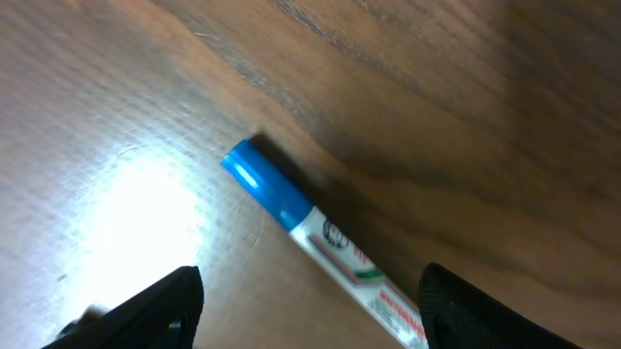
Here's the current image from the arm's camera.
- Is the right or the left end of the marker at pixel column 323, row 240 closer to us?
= Left
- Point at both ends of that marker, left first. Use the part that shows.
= column 232, row 149 and column 430, row 345
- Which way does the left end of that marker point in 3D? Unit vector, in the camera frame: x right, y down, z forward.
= (-0.70, -0.71, -0.10)
